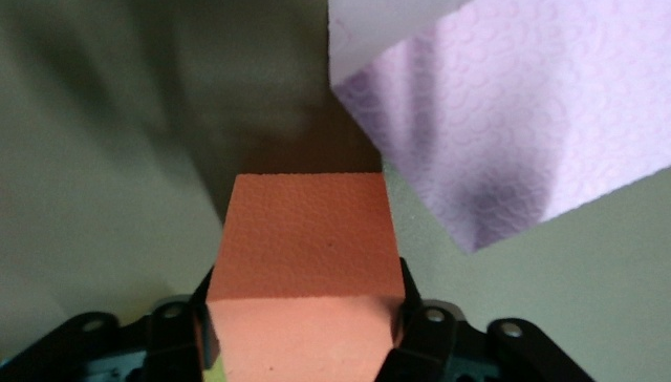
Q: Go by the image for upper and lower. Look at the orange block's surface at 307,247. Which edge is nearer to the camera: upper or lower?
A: The lower edge
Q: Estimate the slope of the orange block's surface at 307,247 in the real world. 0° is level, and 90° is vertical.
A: 89°
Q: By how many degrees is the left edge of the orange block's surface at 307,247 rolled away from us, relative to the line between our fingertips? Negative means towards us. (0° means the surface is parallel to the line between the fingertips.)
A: -2
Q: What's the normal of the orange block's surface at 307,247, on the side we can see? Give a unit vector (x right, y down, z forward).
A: (0.01, -0.75, -0.66)
